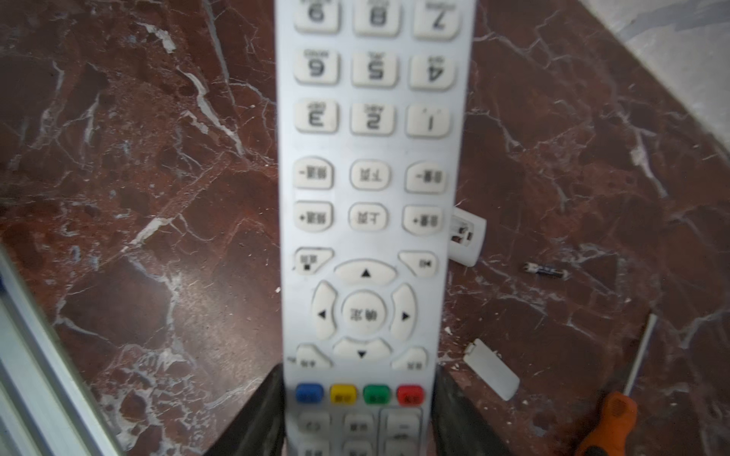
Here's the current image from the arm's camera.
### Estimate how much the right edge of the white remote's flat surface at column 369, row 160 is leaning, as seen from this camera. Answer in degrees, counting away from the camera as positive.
4

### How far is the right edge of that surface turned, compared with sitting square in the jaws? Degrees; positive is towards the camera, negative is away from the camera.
0

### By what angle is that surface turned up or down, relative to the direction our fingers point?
15° up

